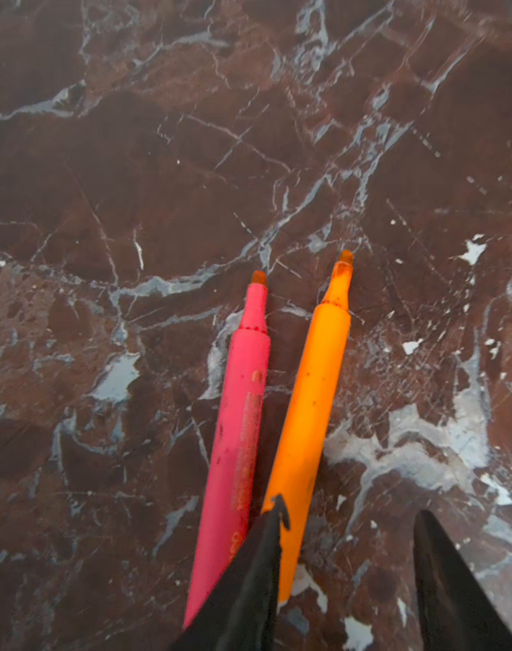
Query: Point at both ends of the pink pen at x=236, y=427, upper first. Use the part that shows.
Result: x=261, y=271 and x=205, y=627
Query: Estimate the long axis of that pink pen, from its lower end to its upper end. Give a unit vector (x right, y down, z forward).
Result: [0.15, -0.95, 0.28]
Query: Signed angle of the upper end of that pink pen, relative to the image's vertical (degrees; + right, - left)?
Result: 9
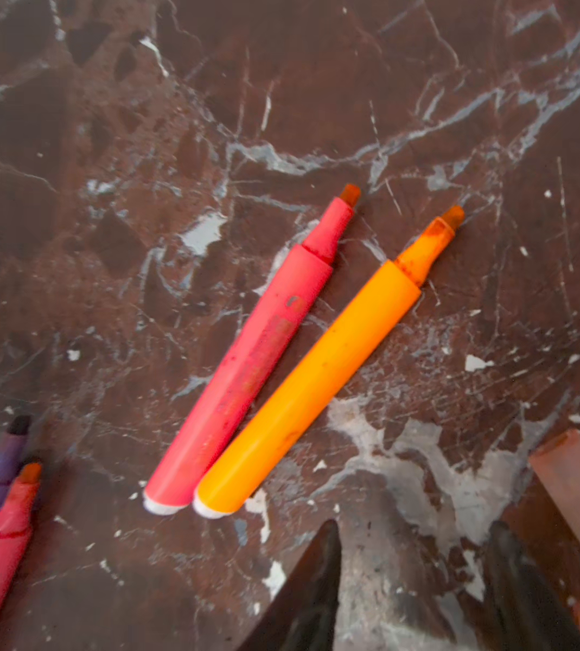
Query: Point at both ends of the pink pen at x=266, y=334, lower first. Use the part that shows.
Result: x=155, y=514 and x=357, y=187
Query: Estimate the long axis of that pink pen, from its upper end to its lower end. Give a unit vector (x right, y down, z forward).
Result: [-0.53, 0.83, 0.18]
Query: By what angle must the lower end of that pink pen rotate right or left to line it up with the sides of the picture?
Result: turn it right by 32 deg
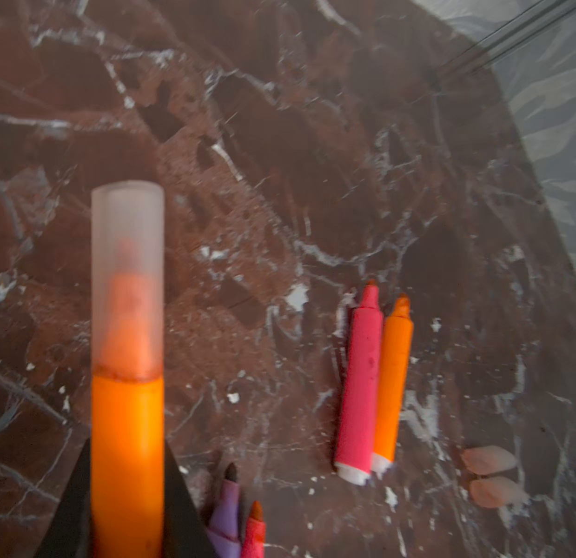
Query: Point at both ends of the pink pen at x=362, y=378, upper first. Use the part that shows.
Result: x=371, y=281 and x=352, y=483
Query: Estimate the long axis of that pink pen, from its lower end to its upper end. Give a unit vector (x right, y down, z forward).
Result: [0.18, -0.81, 0.56]
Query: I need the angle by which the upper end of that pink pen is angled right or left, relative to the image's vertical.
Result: right by 6 deg
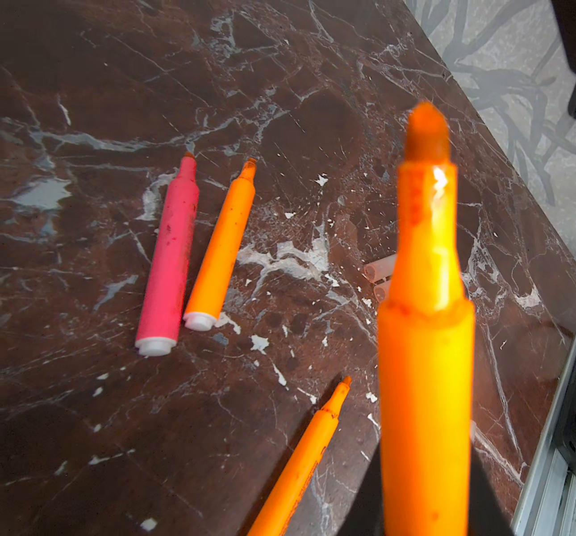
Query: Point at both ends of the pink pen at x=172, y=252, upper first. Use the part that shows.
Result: x=190, y=152 and x=153, y=356
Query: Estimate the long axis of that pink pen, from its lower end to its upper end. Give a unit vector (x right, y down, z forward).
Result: [0.01, -0.90, 0.43]
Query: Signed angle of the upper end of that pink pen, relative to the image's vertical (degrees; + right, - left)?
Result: 10
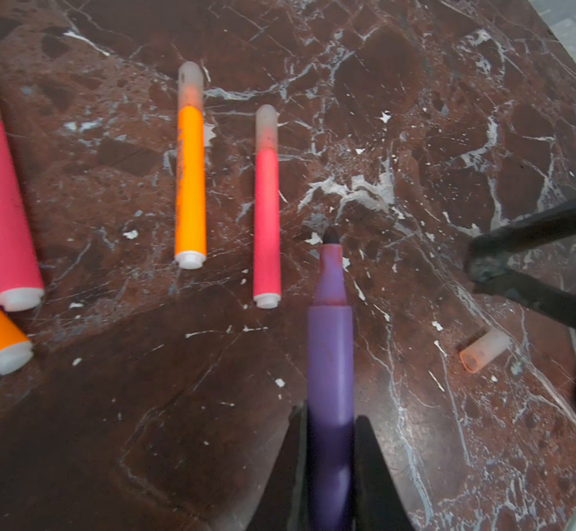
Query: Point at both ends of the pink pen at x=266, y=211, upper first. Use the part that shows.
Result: x=267, y=104 and x=266, y=308
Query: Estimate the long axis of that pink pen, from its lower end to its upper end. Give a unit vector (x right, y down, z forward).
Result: [-0.02, -0.95, 0.32]
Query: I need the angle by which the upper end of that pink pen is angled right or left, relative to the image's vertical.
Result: 0 deg
